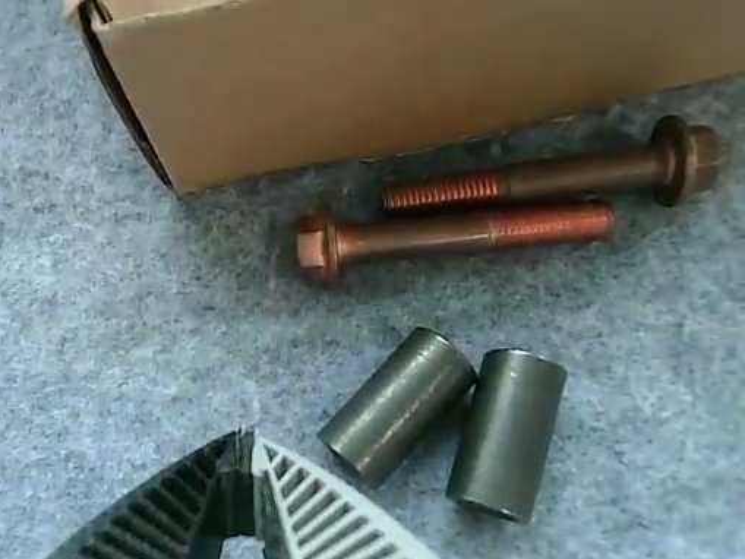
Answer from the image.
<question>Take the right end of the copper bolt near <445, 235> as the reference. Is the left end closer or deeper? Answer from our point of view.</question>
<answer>closer</answer>
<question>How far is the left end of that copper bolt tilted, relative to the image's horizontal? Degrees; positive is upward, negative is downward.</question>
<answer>-5</answer>
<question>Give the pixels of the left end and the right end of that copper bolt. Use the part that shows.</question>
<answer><296, 249> and <614, 219></answer>
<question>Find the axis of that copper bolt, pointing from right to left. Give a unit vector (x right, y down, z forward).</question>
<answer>(-0.99, 0.08, -0.15)</answer>
